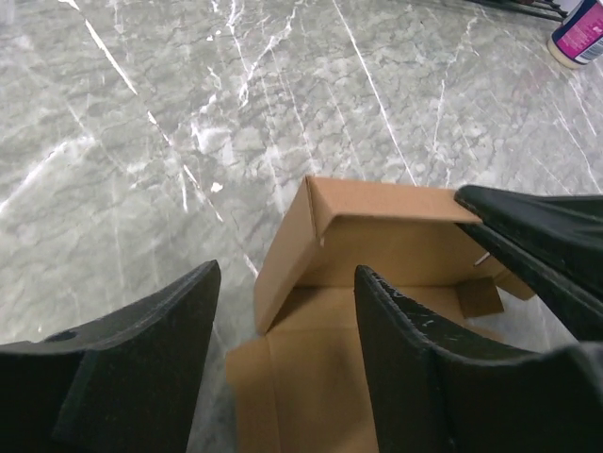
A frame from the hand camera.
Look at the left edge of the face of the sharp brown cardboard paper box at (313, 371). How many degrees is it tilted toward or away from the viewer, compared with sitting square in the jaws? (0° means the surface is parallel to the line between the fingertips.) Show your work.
Normal (right, down, forward): x=0.31, y=-0.45, z=-0.84
Line between the fingertips: x=1.00, y=0.01, z=0.00
Result: 18° toward the viewer
